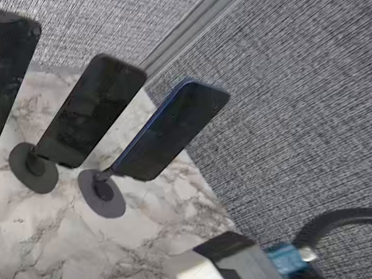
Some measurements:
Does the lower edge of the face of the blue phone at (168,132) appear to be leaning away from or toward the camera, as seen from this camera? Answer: Away
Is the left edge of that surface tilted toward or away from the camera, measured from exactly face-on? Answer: Toward
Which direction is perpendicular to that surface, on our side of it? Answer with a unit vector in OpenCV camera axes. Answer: (0.46, 0.61, -0.65)
